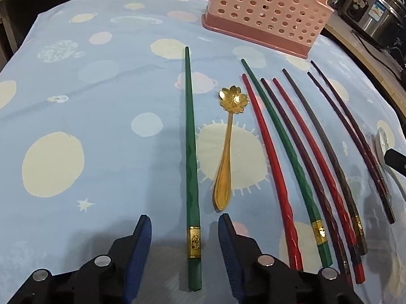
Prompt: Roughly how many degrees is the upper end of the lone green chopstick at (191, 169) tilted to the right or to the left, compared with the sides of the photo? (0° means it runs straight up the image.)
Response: 2° to the left.

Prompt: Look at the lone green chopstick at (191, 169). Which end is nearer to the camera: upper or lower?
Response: The lower end.

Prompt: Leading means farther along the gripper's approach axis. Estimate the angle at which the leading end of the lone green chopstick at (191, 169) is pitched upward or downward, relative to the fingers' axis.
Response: 45° upward.

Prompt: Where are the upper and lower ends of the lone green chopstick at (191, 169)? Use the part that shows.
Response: (186, 46) and (195, 291)

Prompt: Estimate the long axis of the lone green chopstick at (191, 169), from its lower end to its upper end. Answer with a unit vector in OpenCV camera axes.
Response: x=-0.06, y=-0.84, z=0.53

